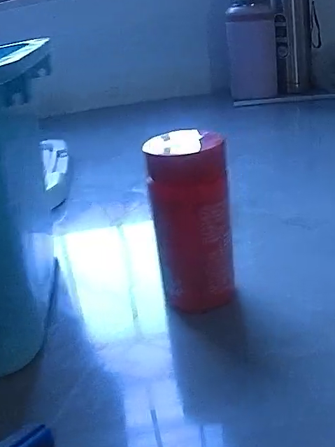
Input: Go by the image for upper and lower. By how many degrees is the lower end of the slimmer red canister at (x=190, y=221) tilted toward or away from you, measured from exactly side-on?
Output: Away from me by 26°
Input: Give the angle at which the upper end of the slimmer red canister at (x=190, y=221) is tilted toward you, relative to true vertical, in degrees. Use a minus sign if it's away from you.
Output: 0
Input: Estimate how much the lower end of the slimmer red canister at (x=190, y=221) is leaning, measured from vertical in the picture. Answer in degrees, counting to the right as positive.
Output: 8
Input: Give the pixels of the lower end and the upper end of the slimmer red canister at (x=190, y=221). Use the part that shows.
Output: (x=204, y=311) and (x=178, y=131)
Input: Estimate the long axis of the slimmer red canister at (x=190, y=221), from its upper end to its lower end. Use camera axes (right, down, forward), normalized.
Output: [0.15, 0.90, 0.42]
